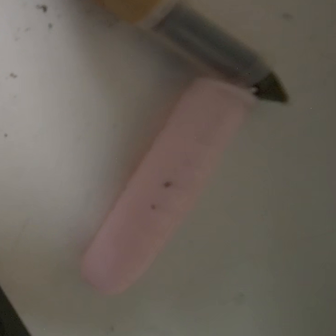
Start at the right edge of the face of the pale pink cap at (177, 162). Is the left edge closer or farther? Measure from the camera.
closer
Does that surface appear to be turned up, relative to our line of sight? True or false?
false
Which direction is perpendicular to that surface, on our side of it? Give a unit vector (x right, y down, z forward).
x=0.57, y=0.30, z=-0.76
